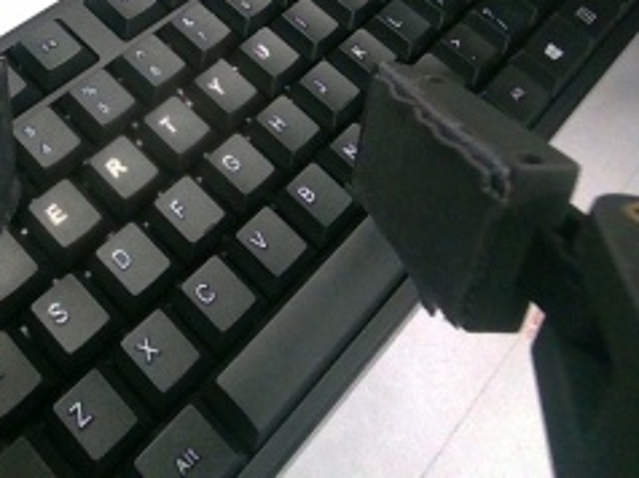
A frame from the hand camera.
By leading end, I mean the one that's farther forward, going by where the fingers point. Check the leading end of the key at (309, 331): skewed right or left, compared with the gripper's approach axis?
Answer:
right
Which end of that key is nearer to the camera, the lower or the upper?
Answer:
lower
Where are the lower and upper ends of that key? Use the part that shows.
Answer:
(227, 426) and (390, 238)
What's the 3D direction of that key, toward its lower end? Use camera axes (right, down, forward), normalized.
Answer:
[-0.59, 0.64, -0.50]
